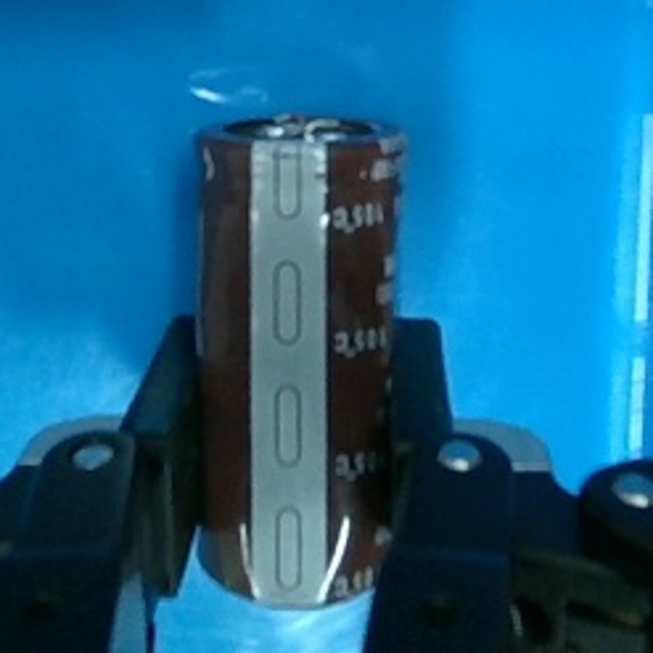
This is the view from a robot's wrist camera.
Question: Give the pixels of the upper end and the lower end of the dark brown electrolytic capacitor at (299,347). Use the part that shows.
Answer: (301,117) and (296,606)

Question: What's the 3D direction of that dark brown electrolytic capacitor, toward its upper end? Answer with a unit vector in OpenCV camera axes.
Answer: x=0.01, y=-0.95, z=-0.31

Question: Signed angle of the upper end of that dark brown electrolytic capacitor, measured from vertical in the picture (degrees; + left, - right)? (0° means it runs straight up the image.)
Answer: -1

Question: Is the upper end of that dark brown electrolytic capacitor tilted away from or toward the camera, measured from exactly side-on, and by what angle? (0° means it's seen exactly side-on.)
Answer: toward by 20 degrees

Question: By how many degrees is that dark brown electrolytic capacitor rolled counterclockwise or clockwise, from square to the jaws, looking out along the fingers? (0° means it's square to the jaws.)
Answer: clockwise by 2 degrees

